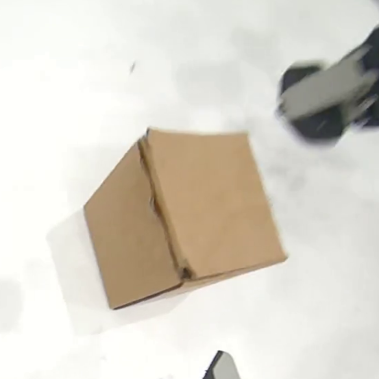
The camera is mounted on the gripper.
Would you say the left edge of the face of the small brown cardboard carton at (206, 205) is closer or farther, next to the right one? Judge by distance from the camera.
Closer

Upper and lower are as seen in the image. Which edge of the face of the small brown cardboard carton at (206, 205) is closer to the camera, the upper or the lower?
The lower edge

